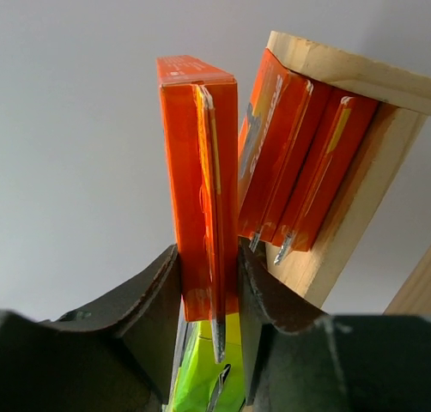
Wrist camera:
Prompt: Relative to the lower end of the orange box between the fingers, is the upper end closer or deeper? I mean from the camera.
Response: Closer.

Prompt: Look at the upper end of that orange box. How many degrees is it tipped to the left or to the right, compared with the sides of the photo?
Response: Left by 2°.

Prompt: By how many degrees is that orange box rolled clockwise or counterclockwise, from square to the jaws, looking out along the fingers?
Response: 0°.

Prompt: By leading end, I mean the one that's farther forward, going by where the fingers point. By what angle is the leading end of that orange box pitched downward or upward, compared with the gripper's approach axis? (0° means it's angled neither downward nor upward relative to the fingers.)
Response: Up by 66°.

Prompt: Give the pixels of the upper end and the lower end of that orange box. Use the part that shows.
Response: x=199, y=55 and x=208, y=319

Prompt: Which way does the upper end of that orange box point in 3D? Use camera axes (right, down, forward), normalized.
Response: [-0.02, -0.90, -0.44]

